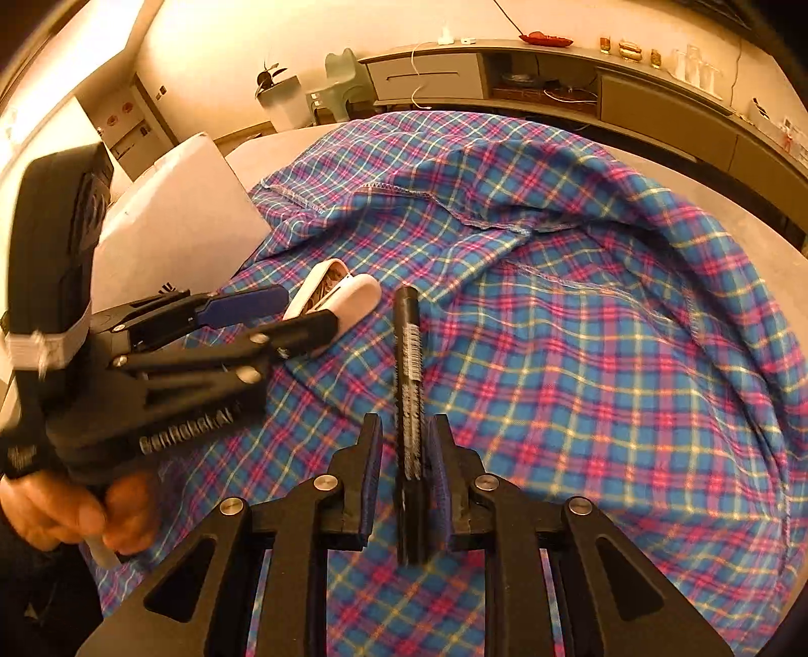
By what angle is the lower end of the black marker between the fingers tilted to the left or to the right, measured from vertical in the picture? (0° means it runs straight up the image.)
1° right.
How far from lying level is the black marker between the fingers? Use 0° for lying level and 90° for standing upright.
2°.
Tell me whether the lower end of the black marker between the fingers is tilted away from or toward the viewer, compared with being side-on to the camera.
Toward.
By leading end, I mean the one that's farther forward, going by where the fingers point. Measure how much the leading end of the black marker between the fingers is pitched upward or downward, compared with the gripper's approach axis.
46° up.
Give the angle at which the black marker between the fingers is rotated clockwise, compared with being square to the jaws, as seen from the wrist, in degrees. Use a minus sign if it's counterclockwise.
-1
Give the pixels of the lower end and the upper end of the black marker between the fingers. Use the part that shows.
column 413, row 564 and column 406, row 286
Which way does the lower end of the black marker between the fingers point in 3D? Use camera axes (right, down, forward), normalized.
(0.02, 0.85, -0.52)
